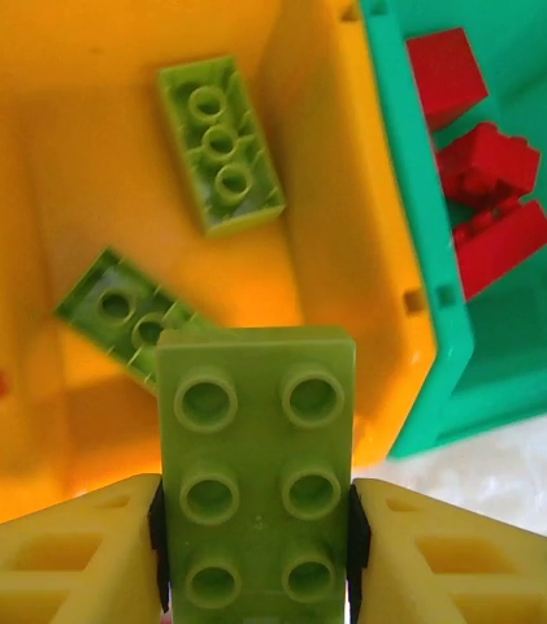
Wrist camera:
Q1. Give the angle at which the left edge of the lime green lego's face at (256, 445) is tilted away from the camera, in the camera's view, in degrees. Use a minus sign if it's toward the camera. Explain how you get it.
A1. Normal (right, down, forward): x=0.08, y=0.17, z=-0.98
Result: -3

